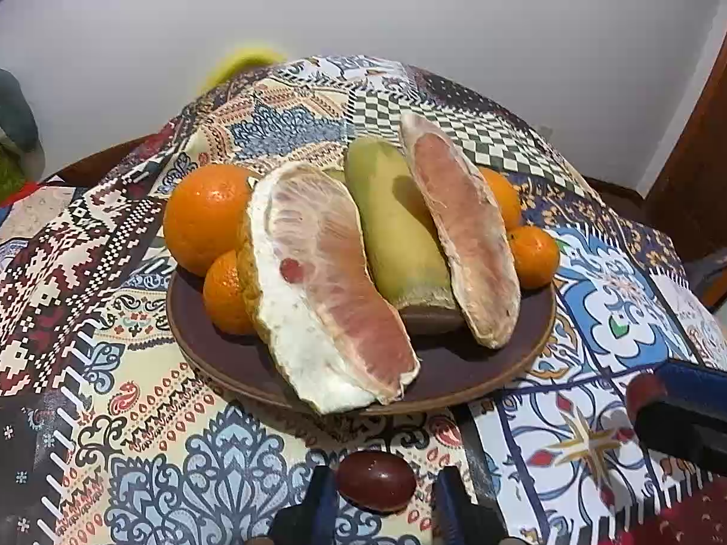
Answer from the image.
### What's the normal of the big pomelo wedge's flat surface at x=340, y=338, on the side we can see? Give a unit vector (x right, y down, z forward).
(0.53, -0.53, -0.66)

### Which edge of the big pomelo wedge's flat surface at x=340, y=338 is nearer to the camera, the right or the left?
The left edge.

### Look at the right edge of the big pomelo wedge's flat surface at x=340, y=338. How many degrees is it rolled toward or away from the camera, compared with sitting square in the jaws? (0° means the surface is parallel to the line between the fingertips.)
Away from the camera by 35°.

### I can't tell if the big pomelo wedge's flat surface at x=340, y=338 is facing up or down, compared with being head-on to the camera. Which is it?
Up.

